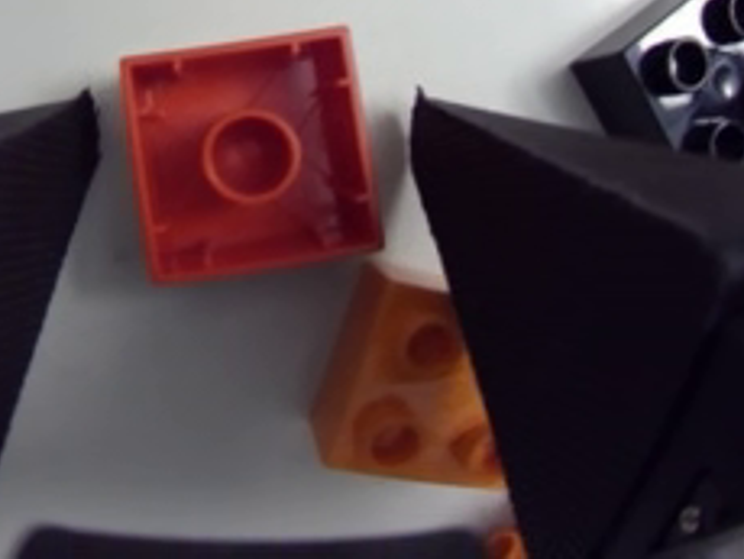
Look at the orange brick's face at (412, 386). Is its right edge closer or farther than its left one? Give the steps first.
Normal (right, down, forward): (0.17, 0.23, -0.96)
Result: Farther

